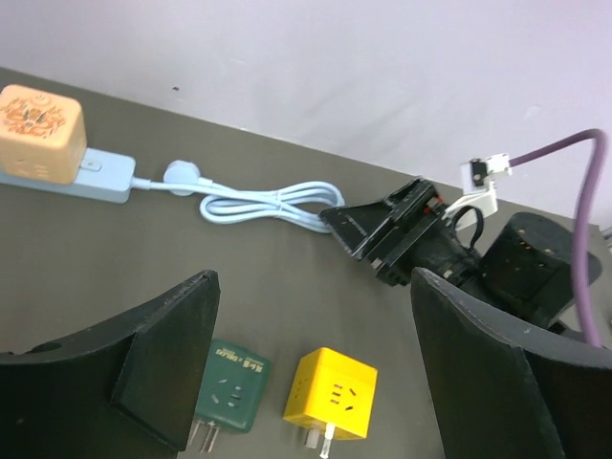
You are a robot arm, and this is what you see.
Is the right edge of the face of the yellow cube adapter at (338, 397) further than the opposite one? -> yes
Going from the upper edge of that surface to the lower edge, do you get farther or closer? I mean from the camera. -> closer
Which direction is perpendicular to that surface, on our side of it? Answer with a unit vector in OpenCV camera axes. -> (0.38, -0.49, -0.78)
